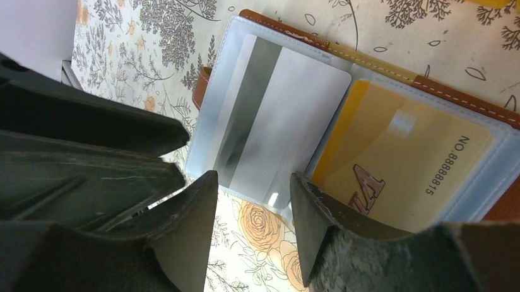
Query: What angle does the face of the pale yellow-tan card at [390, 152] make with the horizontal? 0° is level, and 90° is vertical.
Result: 2°
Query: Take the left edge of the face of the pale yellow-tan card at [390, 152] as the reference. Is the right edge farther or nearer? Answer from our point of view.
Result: nearer
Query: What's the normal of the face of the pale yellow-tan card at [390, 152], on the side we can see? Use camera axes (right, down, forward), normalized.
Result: (-0.65, 0.08, -0.76)
